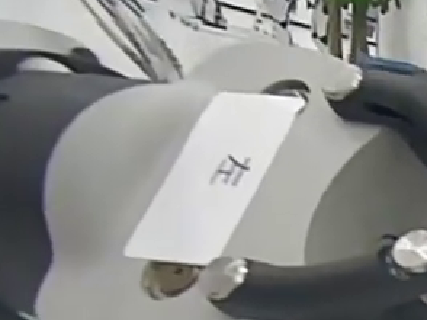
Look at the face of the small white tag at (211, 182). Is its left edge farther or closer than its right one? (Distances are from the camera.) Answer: Farther.
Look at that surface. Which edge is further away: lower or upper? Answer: The upper edge.
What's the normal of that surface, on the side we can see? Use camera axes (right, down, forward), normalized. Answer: (-0.59, -0.59, -0.55)
